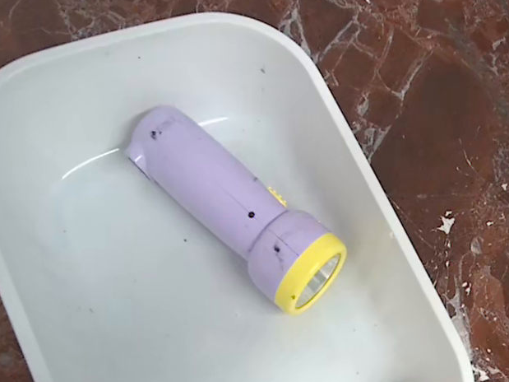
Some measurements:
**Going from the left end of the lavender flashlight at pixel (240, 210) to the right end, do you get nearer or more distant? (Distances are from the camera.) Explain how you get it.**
Ends: right (326, 289); left (141, 118)
Axis, left to right (right, down, forward): [0.68, 0.59, -0.44]
Result: Nearer

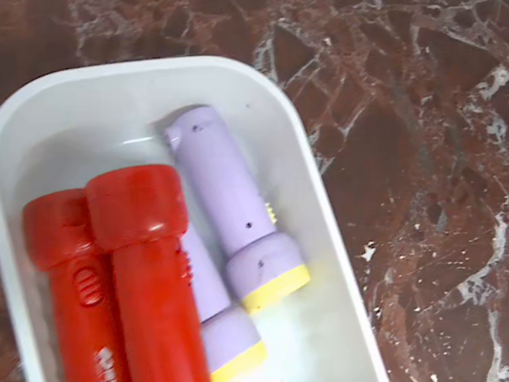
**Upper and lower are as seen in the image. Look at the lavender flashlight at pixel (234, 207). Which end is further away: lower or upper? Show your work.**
Ends: upper (186, 112); lower (281, 299)
Axis, lower to upper (right, down, forward): [-0.47, -0.84, 0.27]
Result: The upper end

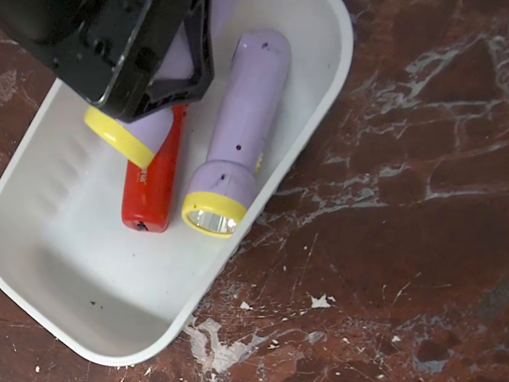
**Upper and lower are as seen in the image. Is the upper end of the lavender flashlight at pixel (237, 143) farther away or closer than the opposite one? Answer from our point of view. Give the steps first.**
Ends: upper (273, 30); lower (209, 234)
Axis, lower to upper (right, down, forward): [0.25, -0.85, 0.47]
Result: Farther away

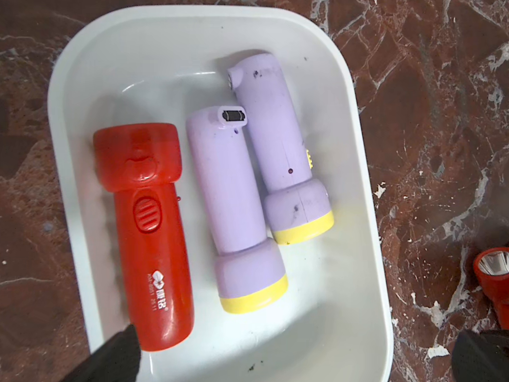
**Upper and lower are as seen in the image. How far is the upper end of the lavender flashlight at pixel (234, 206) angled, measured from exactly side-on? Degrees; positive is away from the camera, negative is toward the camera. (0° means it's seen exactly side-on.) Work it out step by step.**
Ends: upper (207, 108); lower (261, 307)
Axis, lower to upper (right, down, forward): [-0.28, -0.96, -0.02]
Result: -3

